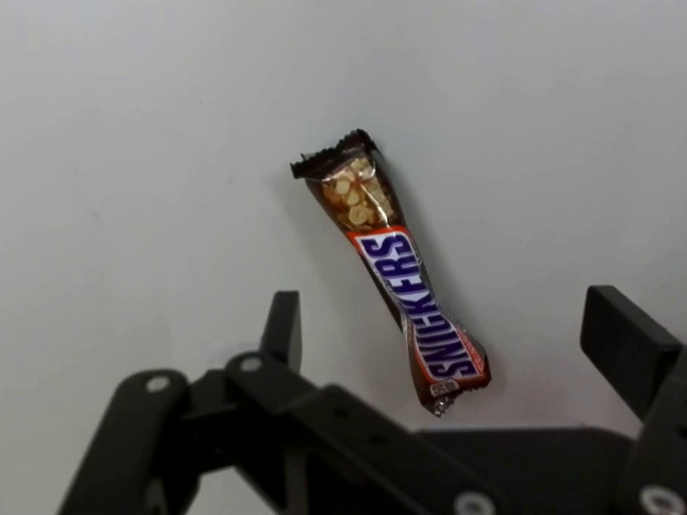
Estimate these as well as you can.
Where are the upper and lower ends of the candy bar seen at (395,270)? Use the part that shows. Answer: (328,140) and (465,404)
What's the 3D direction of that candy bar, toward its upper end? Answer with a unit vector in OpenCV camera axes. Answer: [-0.46, -0.87, -0.18]
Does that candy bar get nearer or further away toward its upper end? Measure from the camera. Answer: nearer
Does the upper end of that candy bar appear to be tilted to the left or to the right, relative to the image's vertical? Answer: to the left
